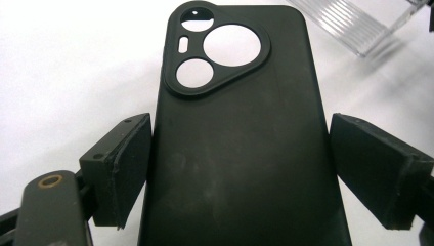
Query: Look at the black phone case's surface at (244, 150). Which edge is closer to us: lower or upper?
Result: lower
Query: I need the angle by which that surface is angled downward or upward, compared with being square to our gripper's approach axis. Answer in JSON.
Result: {"direction": "up", "degrees": 38}
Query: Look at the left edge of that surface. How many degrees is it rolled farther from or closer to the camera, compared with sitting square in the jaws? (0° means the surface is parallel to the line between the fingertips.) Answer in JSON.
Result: {"direction": "farther", "degrees": 3}
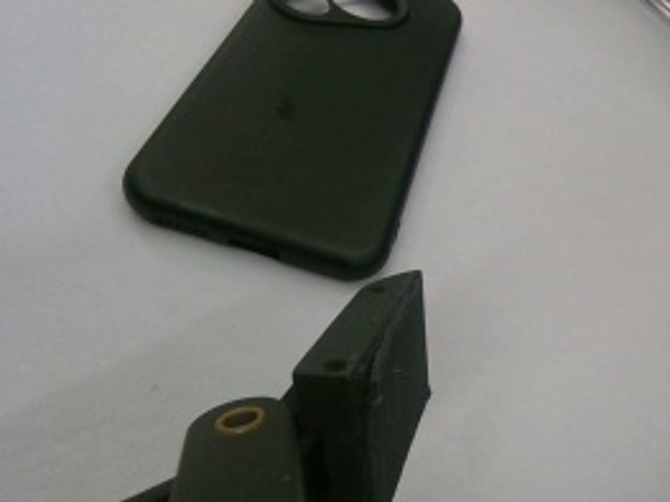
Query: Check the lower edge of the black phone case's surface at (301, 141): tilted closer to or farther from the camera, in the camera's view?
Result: closer
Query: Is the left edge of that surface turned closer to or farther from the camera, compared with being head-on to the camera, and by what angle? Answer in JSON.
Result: {"direction": "closer", "degrees": 6}
